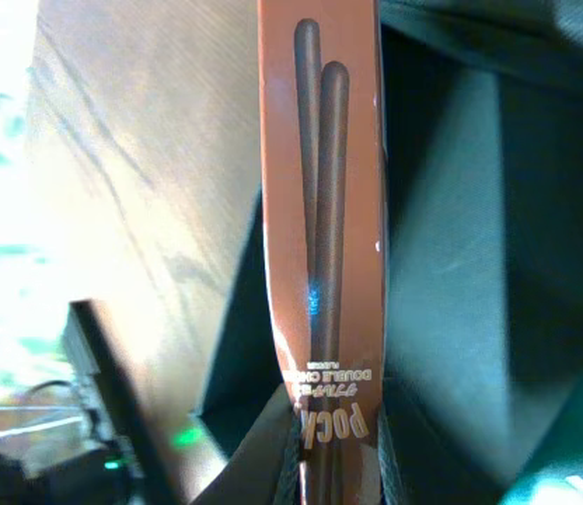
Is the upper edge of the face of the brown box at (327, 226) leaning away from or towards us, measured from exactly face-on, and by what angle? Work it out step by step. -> Normal (right, down, forward): [-0.15, -0.04, -0.99]
Result: 5 deg away
